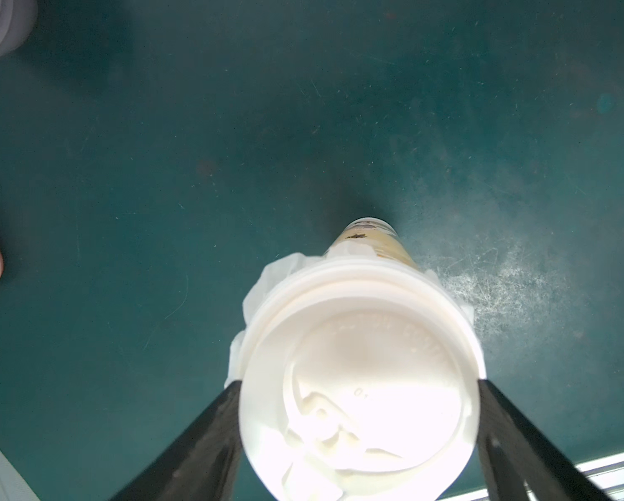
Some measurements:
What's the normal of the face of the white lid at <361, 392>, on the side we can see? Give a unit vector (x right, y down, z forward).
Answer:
(-0.19, 0.11, -0.98)
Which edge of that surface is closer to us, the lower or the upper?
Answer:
upper
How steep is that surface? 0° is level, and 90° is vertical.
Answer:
10 deg
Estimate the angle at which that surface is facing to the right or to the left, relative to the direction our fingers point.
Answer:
2 deg left
